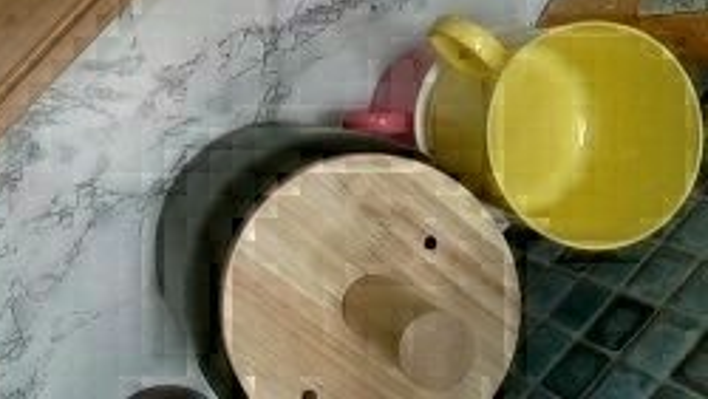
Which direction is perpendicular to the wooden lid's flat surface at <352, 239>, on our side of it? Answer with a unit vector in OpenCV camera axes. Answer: x=0.36, y=0.10, z=-0.93
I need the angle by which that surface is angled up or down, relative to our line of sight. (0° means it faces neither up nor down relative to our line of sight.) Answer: Down by 8 deg.
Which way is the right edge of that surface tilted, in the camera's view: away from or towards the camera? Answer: Away.
